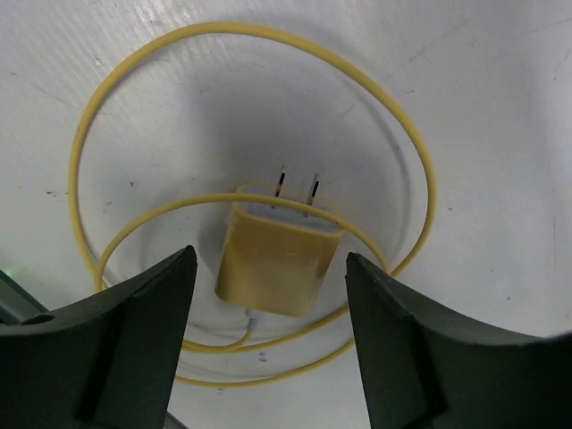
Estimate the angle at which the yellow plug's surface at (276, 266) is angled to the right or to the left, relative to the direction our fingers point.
1° to the right
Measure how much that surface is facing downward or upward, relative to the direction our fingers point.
20° upward
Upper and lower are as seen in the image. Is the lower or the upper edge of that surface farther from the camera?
The lower edge
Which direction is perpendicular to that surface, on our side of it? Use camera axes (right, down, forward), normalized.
(0.00, 0.51, -0.86)
